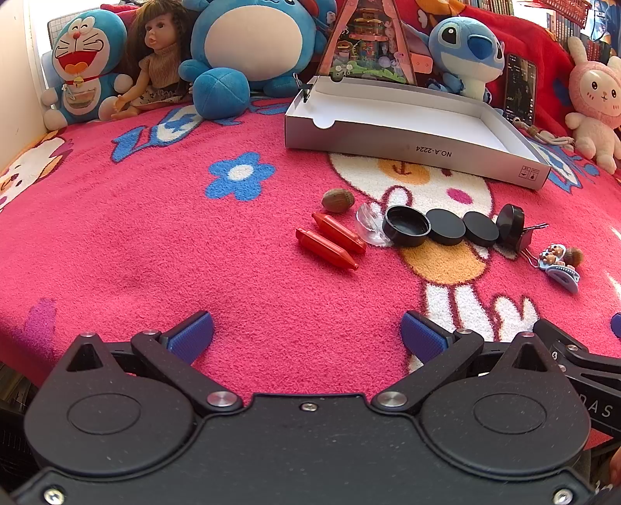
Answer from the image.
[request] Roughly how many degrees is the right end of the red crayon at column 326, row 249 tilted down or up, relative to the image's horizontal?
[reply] Down by 31 deg.
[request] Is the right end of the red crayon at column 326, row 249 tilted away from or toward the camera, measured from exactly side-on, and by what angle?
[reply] Toward by 18 deg.
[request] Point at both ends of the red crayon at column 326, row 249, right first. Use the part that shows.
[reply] column 357, row 268 and column 295, row 230
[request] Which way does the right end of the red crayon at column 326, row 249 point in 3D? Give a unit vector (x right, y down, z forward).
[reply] x=0.80, y=0.49, z=-0.35
